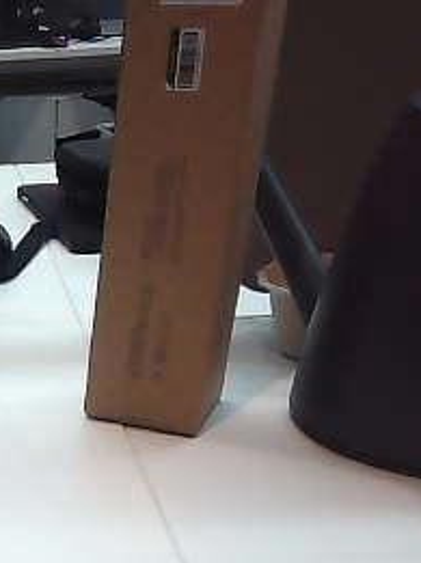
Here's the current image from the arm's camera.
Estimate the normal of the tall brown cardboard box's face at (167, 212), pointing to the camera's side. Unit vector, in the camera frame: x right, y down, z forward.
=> x=-0.22, y=0.25, z=-0.94
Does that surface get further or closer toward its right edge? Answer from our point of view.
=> closer
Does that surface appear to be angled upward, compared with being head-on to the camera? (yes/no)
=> no
